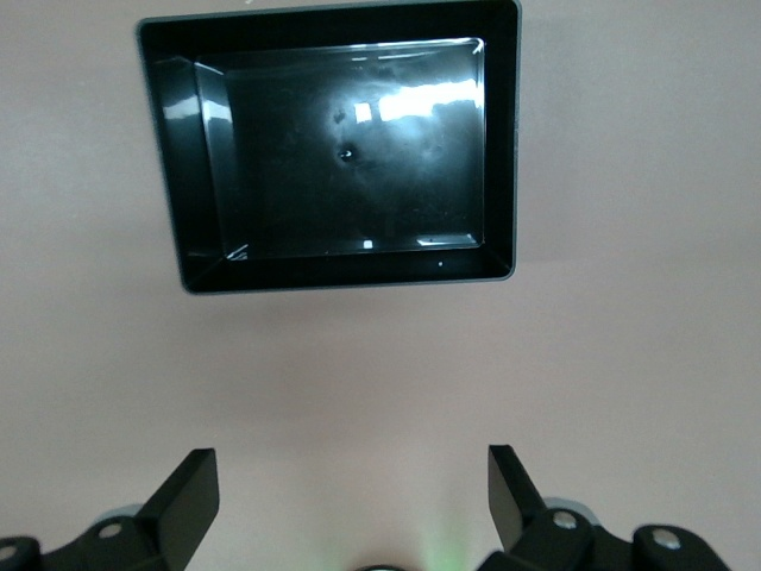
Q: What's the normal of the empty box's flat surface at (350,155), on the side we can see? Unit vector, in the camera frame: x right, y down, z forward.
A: (-0.03, 0.29, -0.96)
